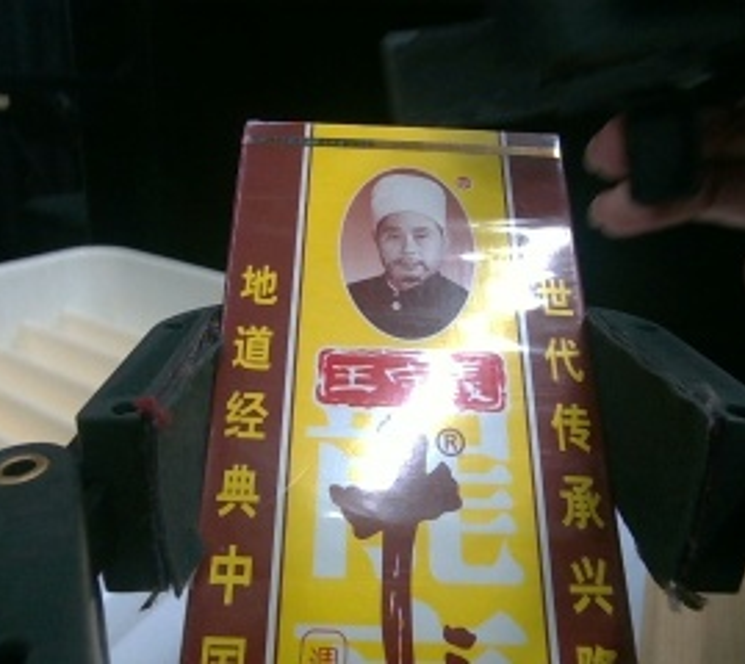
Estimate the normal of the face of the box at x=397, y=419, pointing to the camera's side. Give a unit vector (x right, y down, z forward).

(0.08, -0.41, -0.91)

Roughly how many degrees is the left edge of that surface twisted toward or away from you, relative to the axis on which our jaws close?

toward me by 2 degrees

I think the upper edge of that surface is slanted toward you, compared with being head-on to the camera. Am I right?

no

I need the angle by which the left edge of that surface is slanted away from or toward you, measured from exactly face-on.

toward me by 7 degrees

